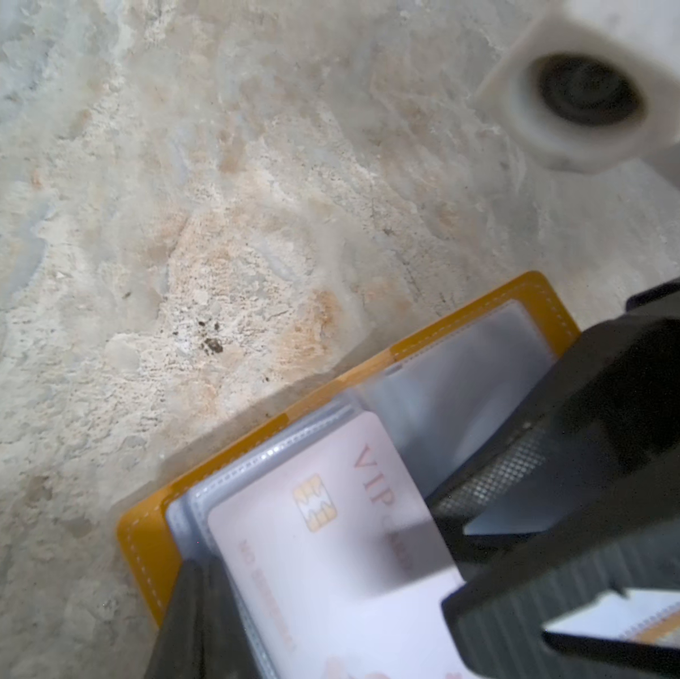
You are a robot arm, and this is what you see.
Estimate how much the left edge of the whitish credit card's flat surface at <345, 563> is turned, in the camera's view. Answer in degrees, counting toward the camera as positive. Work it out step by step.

Normal (right, down, forward): x=0.43, y=-0.22, z=-0.88
Result: 26

